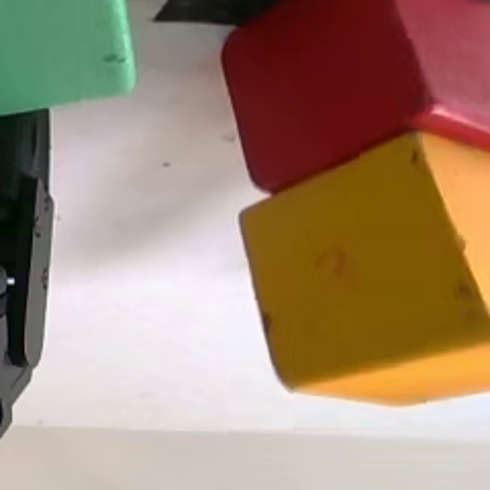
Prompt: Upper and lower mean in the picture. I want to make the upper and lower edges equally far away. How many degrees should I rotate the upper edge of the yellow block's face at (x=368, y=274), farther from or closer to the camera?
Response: Turn it 5° closer to the camera

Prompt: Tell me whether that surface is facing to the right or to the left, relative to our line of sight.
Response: Left

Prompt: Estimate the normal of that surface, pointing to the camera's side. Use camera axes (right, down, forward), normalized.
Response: x=-0.66, y=-0.10, z=-0.75

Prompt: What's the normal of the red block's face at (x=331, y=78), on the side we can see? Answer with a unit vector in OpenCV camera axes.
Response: x=-0.66, y=-0.15, z=-0.74

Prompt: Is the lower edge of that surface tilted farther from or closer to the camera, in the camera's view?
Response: Closer

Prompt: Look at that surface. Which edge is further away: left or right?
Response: Left

